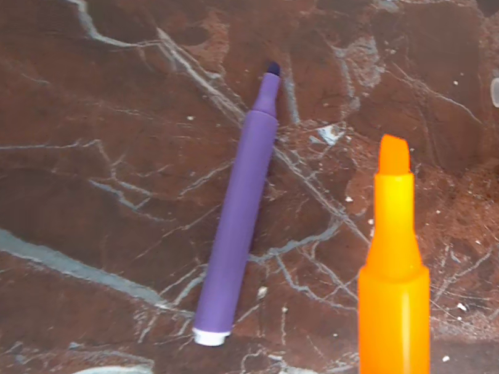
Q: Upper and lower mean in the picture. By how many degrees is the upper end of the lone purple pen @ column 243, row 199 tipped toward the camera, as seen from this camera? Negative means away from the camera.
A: -5
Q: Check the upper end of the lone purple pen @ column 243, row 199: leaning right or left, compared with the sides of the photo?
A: right
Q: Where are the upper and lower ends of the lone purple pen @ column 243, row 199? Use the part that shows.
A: column 275, row 63 and column 208, row 346
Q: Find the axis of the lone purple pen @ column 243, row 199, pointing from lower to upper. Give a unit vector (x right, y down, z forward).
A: x=0.23, y=-0.97, z=0.11
